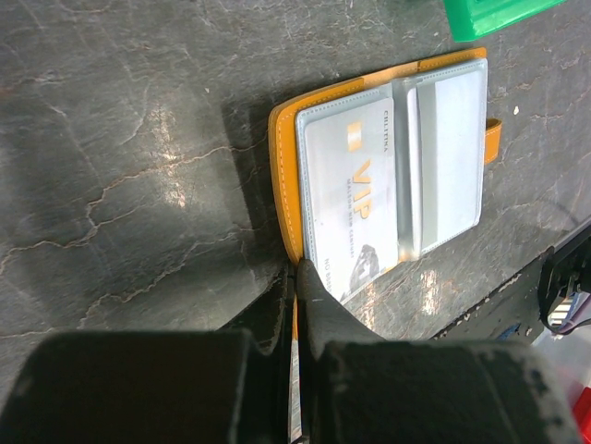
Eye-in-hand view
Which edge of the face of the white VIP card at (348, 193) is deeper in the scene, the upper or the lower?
The lower edge.

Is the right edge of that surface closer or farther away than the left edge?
Farther away.

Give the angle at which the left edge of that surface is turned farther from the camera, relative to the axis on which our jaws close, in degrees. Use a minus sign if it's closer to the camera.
-39

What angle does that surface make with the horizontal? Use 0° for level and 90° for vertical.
2°.

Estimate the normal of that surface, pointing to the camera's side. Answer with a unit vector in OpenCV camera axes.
x=0.63, y=0.25, z=-0.74

